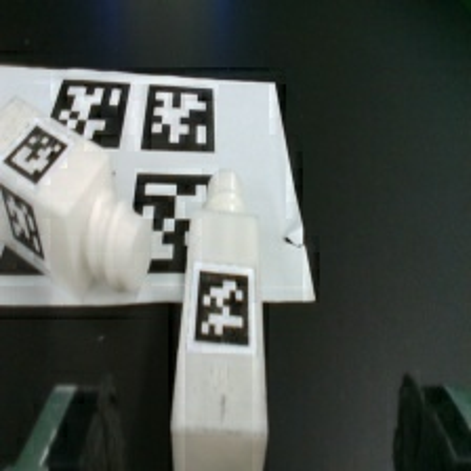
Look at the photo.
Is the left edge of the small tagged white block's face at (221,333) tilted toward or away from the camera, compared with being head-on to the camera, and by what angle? 1 degree toward the camera
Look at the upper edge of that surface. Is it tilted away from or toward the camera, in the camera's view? Away from the camera
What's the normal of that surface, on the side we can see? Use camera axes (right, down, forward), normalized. [0.05, -0.73, -0.68]
